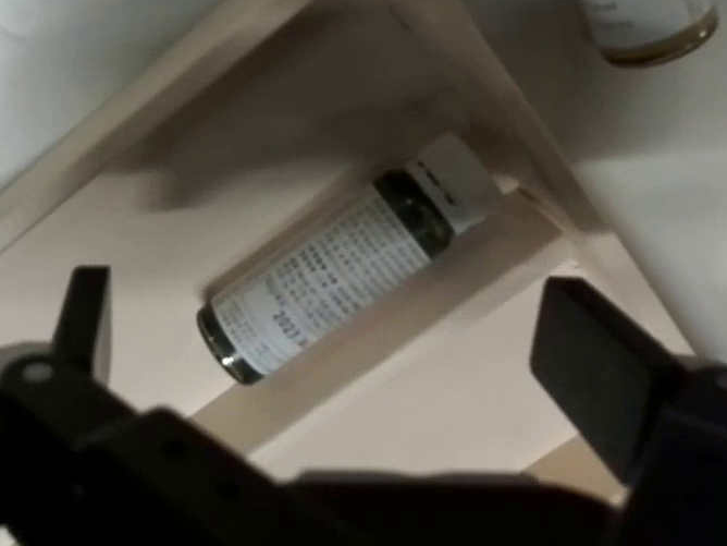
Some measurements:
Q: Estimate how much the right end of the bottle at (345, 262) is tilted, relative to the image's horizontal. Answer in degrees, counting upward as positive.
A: 37
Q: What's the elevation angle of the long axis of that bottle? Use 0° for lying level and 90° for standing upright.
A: 2°.
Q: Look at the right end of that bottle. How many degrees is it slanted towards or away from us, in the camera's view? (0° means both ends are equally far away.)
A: 9° towards.
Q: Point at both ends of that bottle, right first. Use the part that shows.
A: (481, 160) and (216, 359)
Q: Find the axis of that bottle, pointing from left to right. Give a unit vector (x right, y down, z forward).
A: [0.79, -0.60, -0.14]
